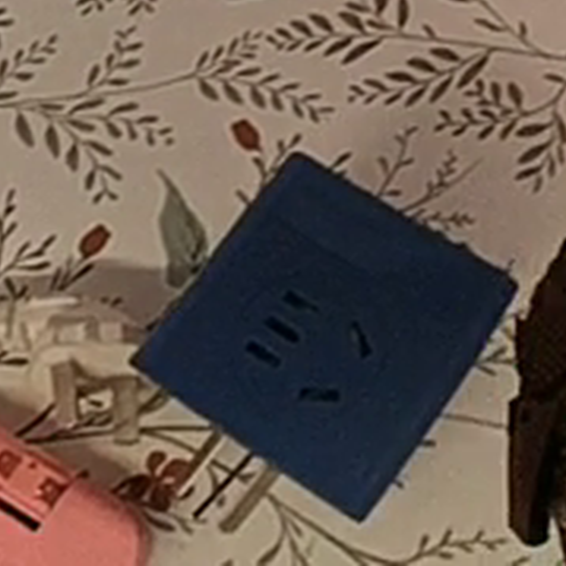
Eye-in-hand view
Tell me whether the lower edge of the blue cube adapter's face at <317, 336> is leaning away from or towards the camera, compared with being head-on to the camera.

towards

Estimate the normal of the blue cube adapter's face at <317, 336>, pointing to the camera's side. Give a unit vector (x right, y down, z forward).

x=-0.06, y=-0.21, z=-0.98

